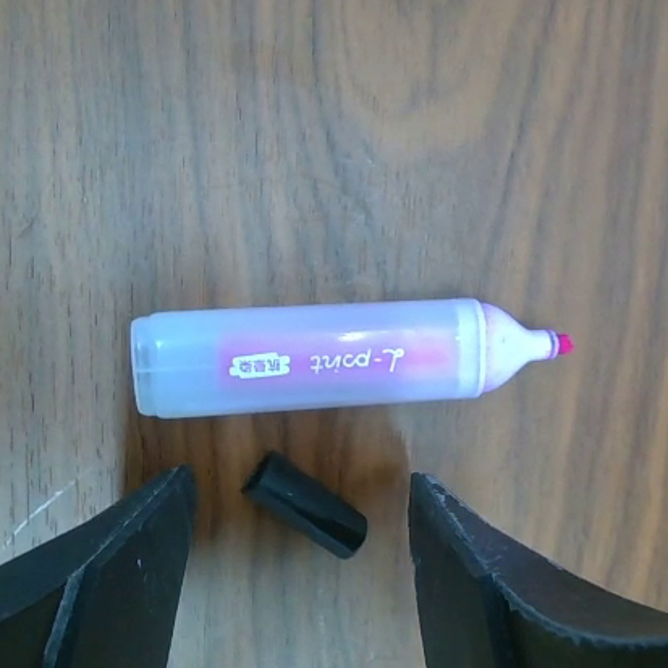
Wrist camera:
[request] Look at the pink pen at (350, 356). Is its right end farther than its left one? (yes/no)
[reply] Yes.
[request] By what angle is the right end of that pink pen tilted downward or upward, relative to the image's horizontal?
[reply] Up by 3°.
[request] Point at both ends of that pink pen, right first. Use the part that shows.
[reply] (571, 345) and (132, 368)
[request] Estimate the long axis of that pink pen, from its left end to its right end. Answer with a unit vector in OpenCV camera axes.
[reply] (0.98, -0.04, 0.18)
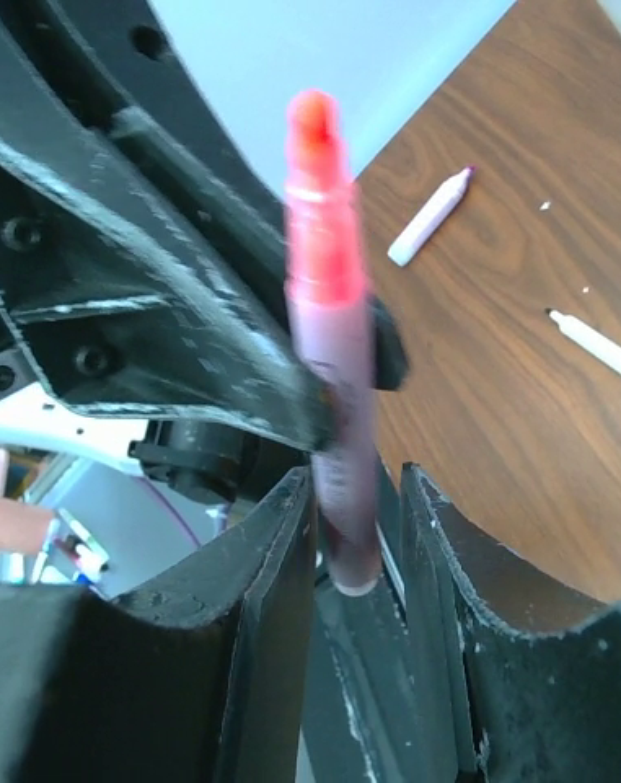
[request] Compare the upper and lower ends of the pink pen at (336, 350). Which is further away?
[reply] Lower.
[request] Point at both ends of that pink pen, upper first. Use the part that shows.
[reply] (310, 91) and (361, 595)
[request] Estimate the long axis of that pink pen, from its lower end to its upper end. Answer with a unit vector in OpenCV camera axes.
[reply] (-0.11, -0.75, -0.66)
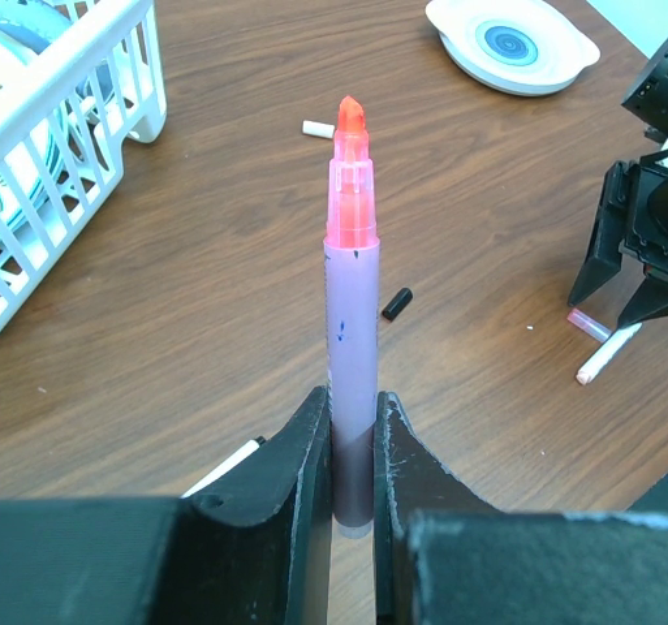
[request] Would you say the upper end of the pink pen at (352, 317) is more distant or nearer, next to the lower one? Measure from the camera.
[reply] Nearer.
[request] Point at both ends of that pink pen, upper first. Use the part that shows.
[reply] (352, 97) and (352, 537)
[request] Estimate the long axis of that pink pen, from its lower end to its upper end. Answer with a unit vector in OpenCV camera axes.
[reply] (-0.02, -0.91, -0.41)
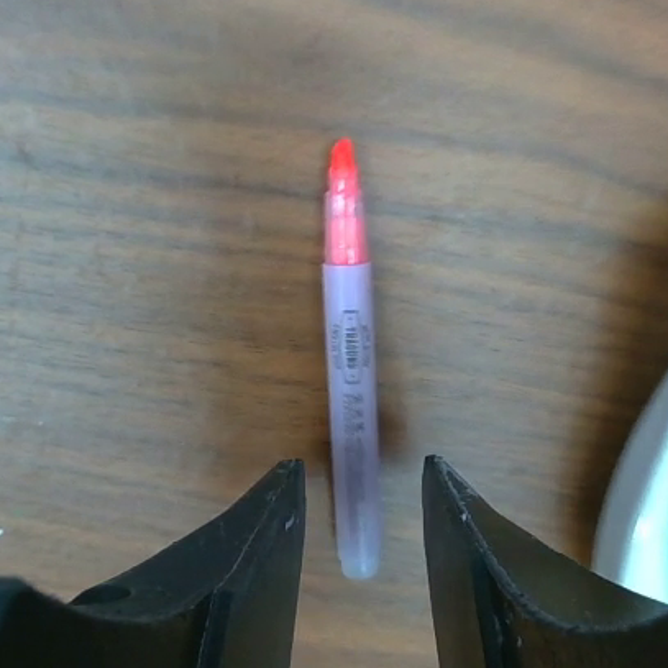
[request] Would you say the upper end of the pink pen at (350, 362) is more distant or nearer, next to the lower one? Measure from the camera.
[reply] Nearer.
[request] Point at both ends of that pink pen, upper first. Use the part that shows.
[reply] (339, 138) and (361, 578)
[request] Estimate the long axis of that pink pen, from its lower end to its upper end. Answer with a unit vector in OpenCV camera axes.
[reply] (-0.05, -0.97, -0.23)
